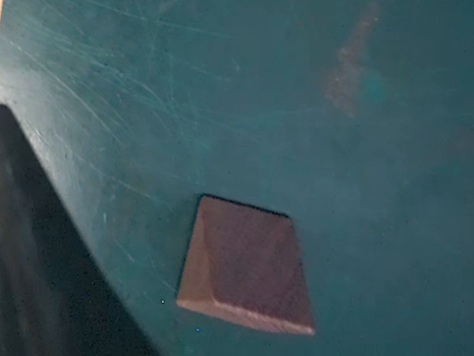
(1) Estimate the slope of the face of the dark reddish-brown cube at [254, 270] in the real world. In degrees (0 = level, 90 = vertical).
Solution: 45 deg
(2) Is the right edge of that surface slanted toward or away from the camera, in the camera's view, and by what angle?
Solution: Away by 26 deg
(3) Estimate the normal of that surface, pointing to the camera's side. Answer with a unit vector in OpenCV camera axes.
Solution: [0.44, -0.22, -0.87]
